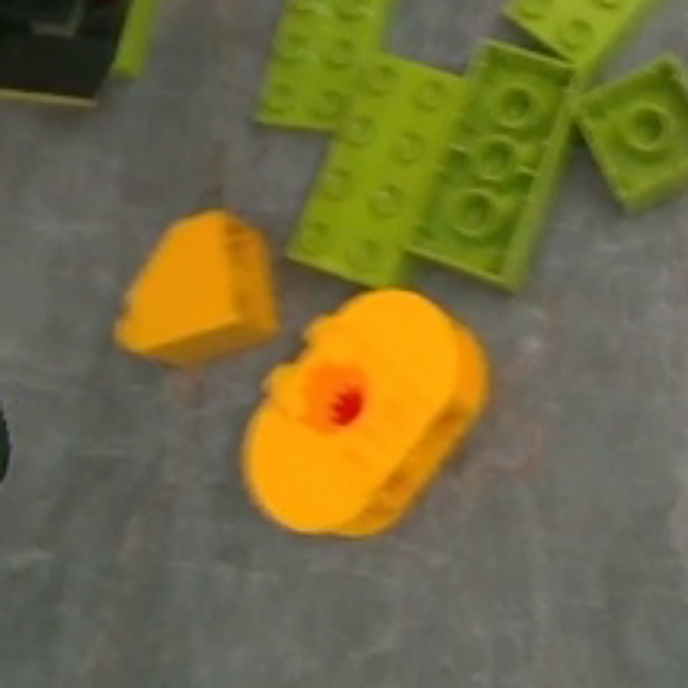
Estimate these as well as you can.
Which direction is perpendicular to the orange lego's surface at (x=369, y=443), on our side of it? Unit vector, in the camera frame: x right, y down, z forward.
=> (-0.33, -0.15, -0.93)
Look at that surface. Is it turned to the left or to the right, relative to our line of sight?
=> to the left
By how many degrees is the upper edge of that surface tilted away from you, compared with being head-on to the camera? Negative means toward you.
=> 5
